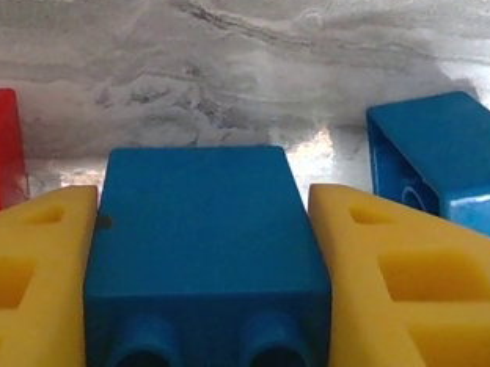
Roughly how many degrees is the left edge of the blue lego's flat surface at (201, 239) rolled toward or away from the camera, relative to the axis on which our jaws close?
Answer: toward the camera by 1°
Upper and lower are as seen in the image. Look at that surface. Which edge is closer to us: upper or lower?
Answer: the lower edge
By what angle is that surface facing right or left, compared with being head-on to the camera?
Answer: right by 1°
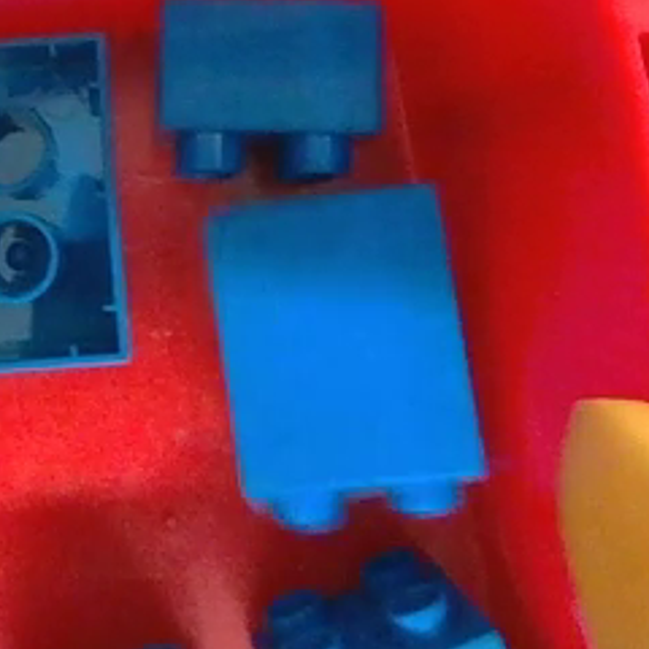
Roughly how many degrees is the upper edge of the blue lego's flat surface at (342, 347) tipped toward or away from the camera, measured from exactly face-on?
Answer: toward the camera by 4°
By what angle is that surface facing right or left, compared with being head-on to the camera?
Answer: right by 10°
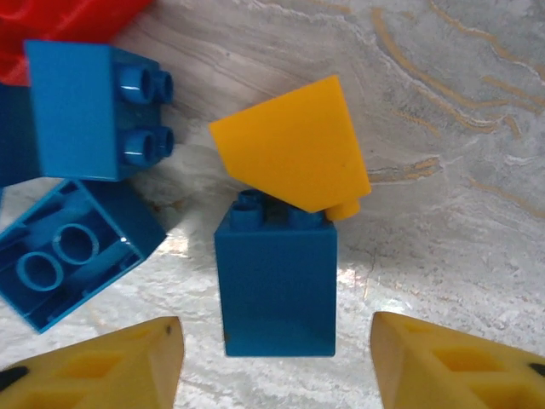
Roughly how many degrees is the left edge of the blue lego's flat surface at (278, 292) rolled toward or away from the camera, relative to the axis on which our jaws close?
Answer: away from the camera by 2°
